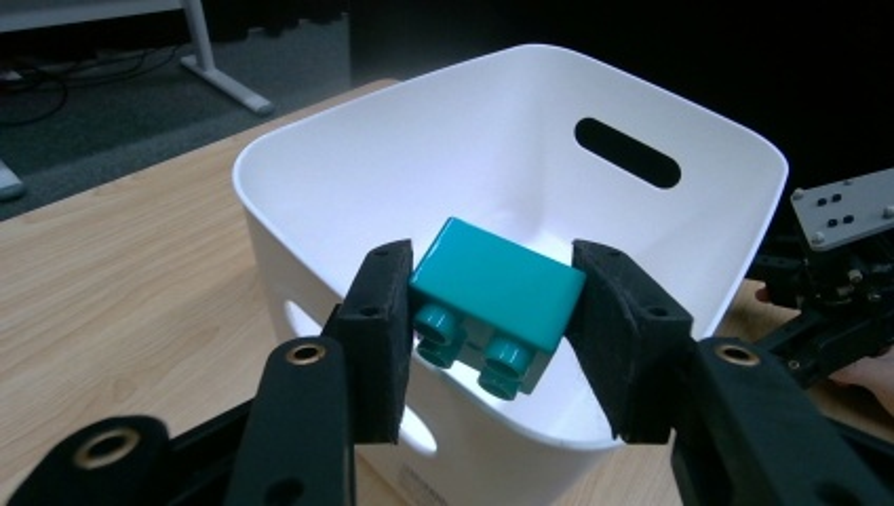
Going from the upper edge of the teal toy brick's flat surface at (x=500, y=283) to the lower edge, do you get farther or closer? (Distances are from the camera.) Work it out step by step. Normal (right, down, forward): [0.03, -0.50, -0.87]
Result: closer
